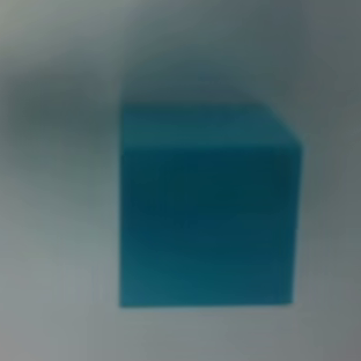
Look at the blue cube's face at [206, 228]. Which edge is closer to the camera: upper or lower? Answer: Upper
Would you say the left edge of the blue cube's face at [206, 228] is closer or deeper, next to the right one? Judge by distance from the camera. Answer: Closer
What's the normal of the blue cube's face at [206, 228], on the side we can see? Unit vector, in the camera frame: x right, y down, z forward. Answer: x=0.11, y=0.25, z=-0.96
